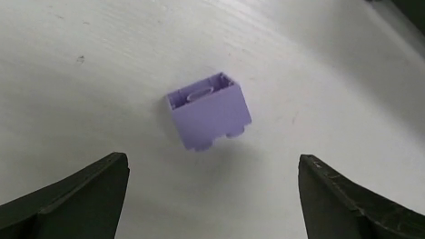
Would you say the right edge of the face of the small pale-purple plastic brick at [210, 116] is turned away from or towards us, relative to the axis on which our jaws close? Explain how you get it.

Normal (right, down, forward): [0.16, 0.27, -0.95]
Line between the fingertips: [1.00, 0.00, -0.04]
Result: Away from us.

